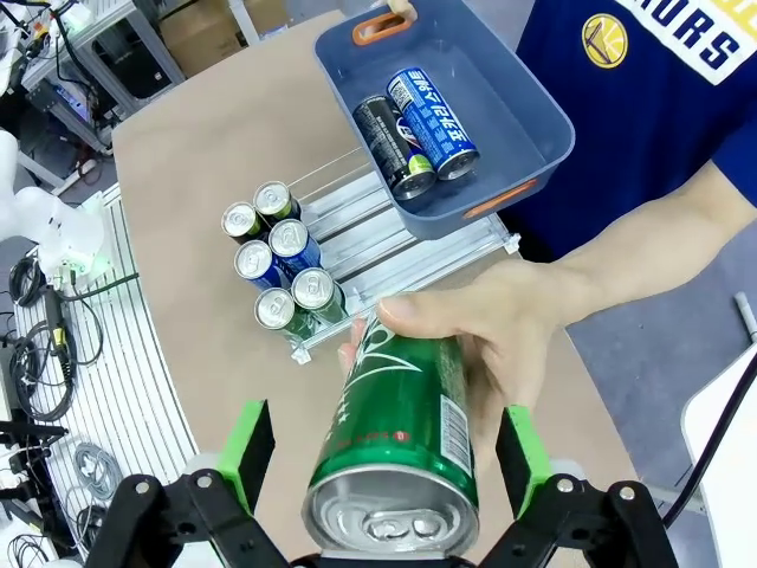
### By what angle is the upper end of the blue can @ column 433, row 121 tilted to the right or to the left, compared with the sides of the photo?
To the left by 32 degrees

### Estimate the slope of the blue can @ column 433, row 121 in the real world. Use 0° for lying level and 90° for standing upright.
0 degrees

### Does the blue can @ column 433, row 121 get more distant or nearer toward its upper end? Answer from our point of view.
More distant

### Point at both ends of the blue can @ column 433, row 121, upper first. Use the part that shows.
column 400, row 70 and column 464, row 173

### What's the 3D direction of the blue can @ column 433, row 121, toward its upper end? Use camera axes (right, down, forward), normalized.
[-0.38, -0.88, 0.28]

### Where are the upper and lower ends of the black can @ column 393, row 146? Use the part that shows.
column 366, row 99 and column 420, row 194

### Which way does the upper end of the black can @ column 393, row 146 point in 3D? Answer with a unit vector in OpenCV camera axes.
[-0.40, -0.88, 0.26]

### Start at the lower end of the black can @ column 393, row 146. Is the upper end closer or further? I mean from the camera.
Further

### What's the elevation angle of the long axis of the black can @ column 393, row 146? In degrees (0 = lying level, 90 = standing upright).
1 degree

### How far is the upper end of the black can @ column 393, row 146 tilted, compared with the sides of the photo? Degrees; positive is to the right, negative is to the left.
-29

